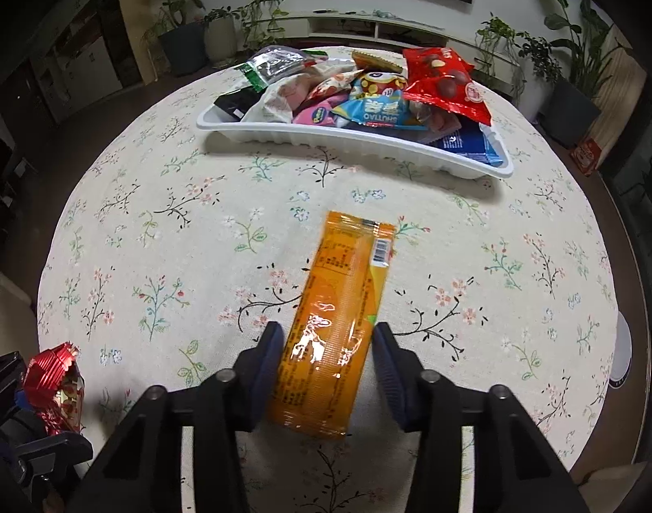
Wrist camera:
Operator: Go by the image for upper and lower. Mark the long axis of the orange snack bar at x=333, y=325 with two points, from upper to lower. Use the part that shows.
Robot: x=366, y=217 and x=298, y=431
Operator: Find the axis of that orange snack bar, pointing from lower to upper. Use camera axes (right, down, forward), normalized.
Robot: [0.30, -0.83, 0.46]
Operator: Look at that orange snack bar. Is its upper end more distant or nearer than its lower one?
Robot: More distant.
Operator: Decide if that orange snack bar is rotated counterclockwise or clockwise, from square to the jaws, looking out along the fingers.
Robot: CW.
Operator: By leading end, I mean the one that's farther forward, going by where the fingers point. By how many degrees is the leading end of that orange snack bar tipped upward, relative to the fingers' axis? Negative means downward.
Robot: 48
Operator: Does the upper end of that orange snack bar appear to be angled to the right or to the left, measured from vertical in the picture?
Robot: Right.
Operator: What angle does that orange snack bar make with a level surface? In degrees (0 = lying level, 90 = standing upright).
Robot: 0 deg.
